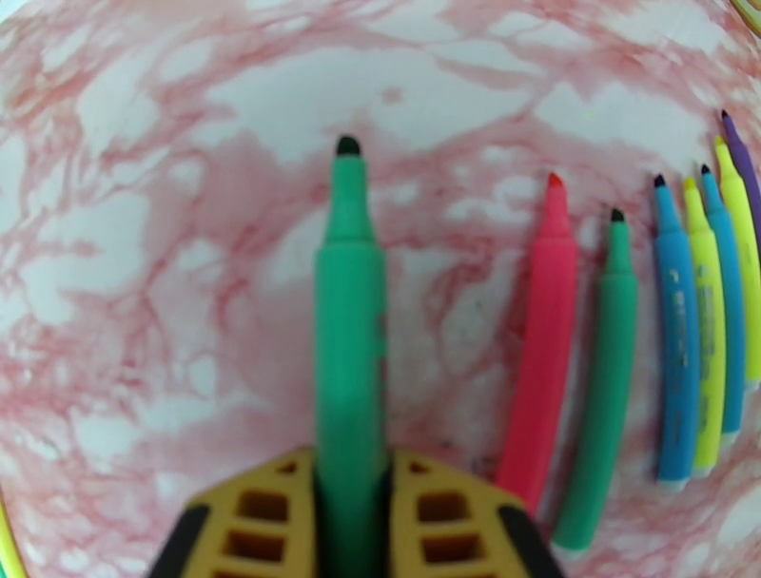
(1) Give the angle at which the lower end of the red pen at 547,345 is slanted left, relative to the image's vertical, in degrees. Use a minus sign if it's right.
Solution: 7
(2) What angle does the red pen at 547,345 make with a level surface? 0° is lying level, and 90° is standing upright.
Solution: 2°
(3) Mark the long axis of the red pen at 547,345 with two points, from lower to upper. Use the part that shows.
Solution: 511,512 and 555,173
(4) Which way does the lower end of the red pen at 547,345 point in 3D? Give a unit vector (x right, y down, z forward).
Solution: [-0.16, 0.98, -0.15]
